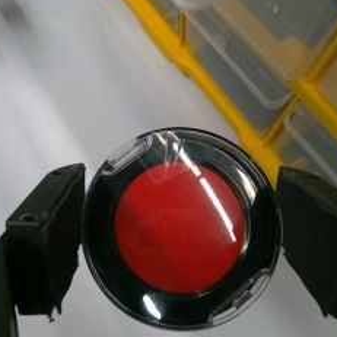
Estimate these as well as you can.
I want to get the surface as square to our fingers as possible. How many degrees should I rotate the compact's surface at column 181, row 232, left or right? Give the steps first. Normal (right, down, forward): x=0.06, y=-0.19, z=-0.98
Fingers: x=-0.07, y=-0.31, z=0.95
Result: turn it right by 1 deg
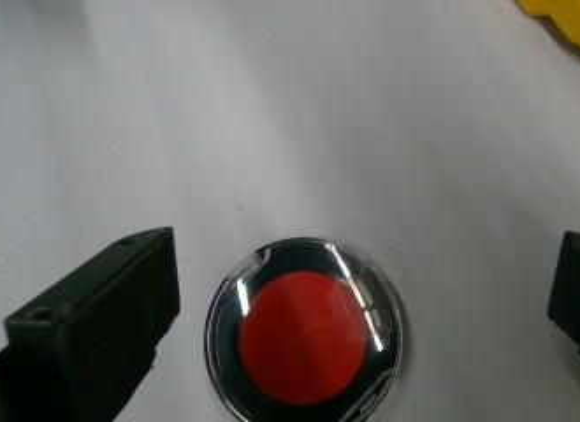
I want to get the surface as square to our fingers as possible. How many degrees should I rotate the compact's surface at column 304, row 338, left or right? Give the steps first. Normal (right, down, forward): x=-0.08, y=-0.32, z=-0.94
Fingers: x=0.08, y=-0.29, z=0.95
Result: turn it right by 1 deg
